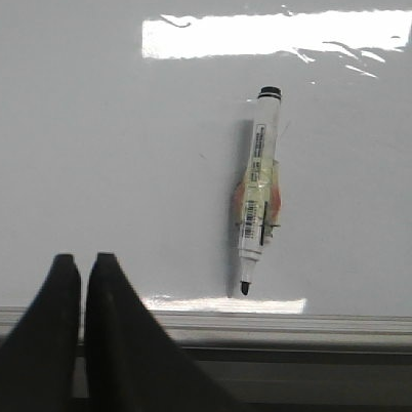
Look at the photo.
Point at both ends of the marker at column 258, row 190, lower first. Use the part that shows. column 246, row 295 and column 271, row 87
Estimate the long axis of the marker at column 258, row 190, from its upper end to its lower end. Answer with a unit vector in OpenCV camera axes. (-0.15, 0.96, -0.22)
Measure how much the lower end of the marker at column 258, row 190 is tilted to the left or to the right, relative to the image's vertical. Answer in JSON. {"direction": "left", "degrees": 7}
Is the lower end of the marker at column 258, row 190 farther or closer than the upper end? closer
